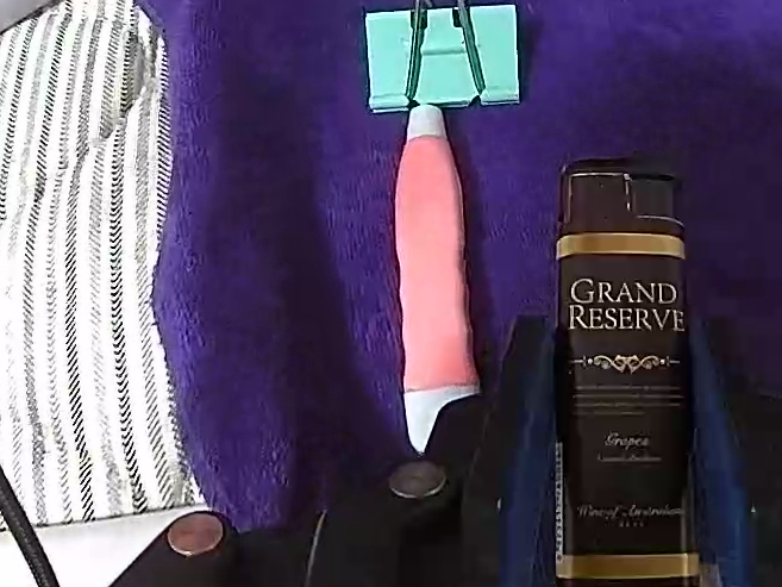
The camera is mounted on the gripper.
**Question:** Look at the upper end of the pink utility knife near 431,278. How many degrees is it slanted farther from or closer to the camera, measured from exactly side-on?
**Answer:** farther by 26°

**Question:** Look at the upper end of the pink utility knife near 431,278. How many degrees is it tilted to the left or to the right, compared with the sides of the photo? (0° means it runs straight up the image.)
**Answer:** left by 4°

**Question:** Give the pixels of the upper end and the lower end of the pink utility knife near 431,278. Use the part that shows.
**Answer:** 424,105 and 446,450

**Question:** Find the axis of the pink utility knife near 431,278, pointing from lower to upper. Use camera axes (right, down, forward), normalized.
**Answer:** (-0.03, -0.92, 0.39)

